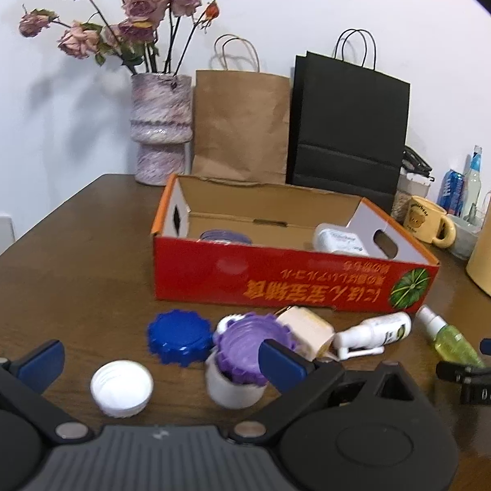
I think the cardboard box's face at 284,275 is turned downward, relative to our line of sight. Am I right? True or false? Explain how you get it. Normal (right, down, forward): x=0.12, y=0.51, z=-0.85
Result: true
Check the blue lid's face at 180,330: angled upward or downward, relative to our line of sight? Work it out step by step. Normal (right, down, forward): x=0.13, y=-0.89, z=-0.43
Result: up
